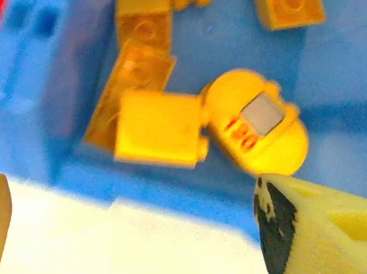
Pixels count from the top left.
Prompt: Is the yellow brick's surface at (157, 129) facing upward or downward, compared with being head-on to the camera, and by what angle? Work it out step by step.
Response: Normal (right, down, forward): (0.10, -0.02, -0.99)
Result: 2° up

